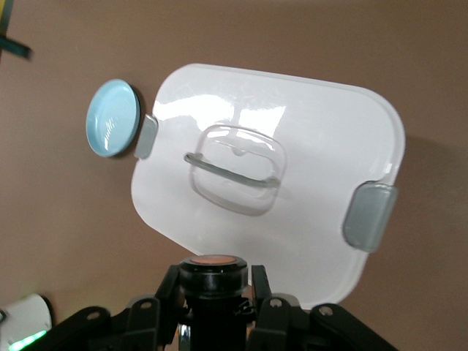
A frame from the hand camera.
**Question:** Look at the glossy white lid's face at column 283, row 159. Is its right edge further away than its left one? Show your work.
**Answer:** Normal (right, down, forward): (-0.50, -0.08, -0.86)
Result: No.

